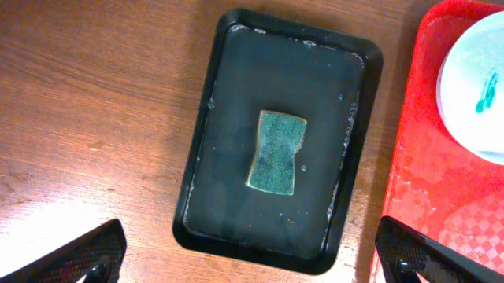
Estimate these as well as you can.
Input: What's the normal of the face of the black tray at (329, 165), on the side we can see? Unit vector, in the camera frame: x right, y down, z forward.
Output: x=0.03, y=0.03, z=-1.00
